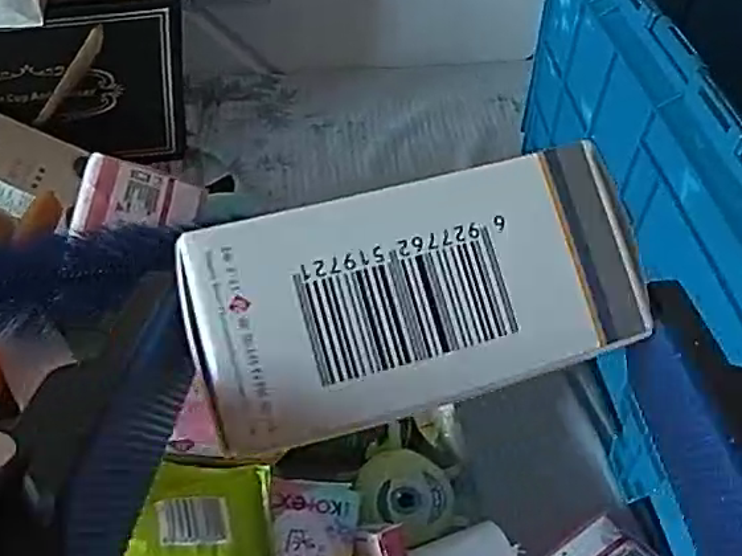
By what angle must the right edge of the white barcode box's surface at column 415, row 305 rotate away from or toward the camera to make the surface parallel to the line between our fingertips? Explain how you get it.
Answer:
Normal (right, down, forward): (0.13, -0.15, -0.98)
Line between the fingertips: (1.00, 0.01, -0.03)
Result: turn it toward the camera by 9°
